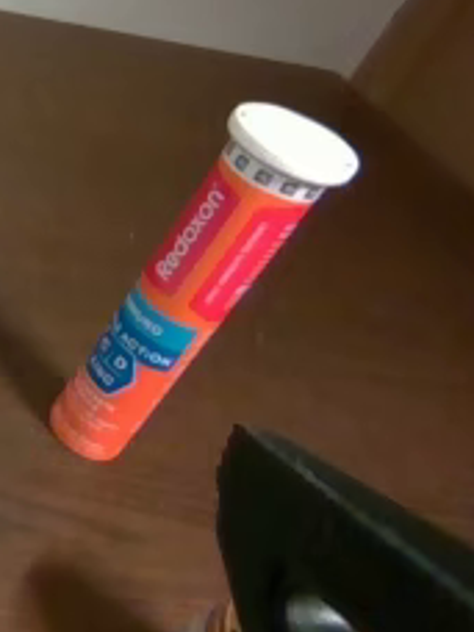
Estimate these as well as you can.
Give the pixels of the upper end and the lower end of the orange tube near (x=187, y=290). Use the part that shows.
(x=308, y=119) and (x=74, y=450)

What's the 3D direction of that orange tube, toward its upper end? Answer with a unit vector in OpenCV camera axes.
[0.47, -0.67, -0.57]

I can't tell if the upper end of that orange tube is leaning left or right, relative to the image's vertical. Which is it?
Right.

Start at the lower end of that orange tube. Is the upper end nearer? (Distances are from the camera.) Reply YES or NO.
YES

